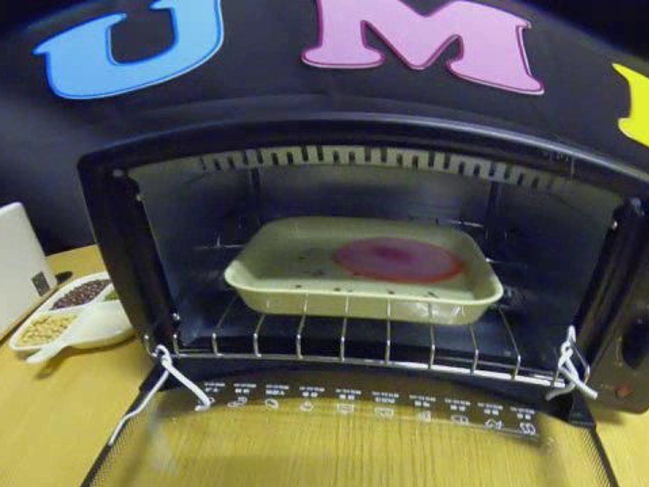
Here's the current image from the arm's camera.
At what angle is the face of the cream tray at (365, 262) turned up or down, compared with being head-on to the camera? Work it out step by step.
Normal (right, down, forward): x=-0.03, y=-0.91, z=-0.41
Result: 63° up
